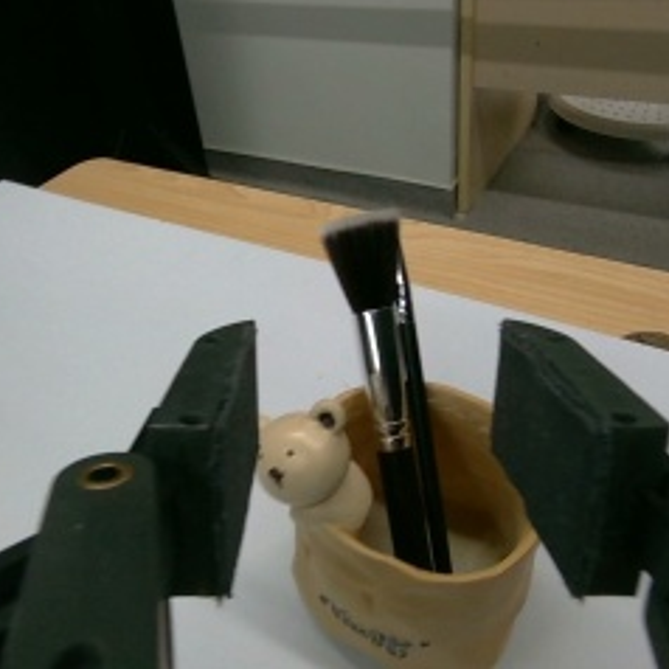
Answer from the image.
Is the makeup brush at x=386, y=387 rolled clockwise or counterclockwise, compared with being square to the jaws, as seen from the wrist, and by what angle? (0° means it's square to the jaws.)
counterclockwise by 10 deg
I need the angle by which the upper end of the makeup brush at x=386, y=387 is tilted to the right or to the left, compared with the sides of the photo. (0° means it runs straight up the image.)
to the left by 9 deg
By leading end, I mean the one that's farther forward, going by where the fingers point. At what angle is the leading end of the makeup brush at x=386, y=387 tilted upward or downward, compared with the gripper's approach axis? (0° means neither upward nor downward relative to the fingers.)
upward by 71 deg
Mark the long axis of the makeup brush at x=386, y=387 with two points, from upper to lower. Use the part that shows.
x=360, y=214 and x=415, y=571
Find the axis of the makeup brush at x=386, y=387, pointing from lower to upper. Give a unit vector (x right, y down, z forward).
(-0.15, -0.99, 0.01)
